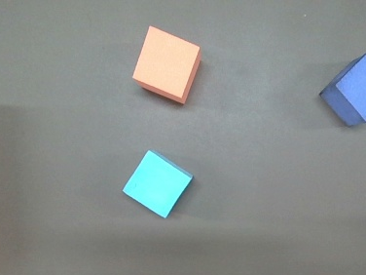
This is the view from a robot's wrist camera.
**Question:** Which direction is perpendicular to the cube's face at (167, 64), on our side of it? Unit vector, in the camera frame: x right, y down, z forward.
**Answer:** (-0.06, 0.00, -1.00)

